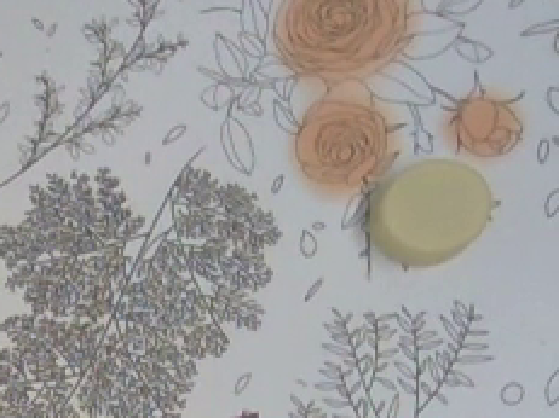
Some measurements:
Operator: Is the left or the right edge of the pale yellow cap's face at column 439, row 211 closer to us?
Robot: The left edge
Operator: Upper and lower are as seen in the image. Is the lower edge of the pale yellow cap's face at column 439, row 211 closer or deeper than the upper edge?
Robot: Closer
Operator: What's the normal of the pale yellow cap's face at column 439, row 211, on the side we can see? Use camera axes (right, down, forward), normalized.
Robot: [0.23, -0.29, -0.93]
